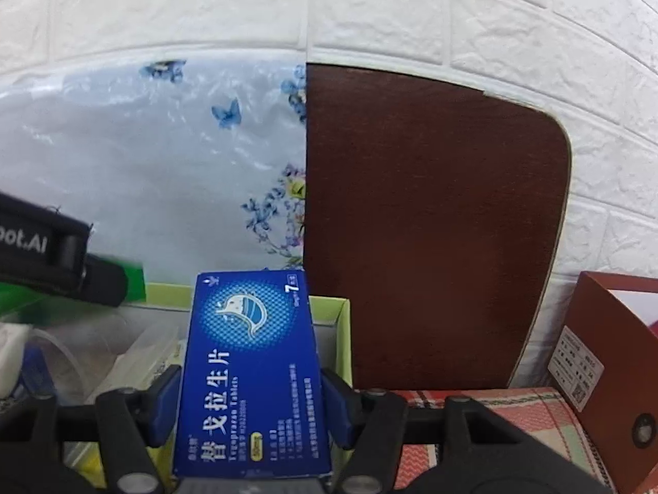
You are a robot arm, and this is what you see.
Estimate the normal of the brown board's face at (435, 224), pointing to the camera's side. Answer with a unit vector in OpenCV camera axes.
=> x=0.08, y=0.33, z=-0.94
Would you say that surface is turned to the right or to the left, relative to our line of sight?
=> Right.
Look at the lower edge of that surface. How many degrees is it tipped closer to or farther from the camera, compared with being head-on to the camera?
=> Farther by 17 degrees.
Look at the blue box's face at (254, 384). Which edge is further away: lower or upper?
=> Upper.
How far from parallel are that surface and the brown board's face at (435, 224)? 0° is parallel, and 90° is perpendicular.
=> 74 degrees.
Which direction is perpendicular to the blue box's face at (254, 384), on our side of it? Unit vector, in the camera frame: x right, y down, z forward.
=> x=0.05, y=-0.82, z=-0.58
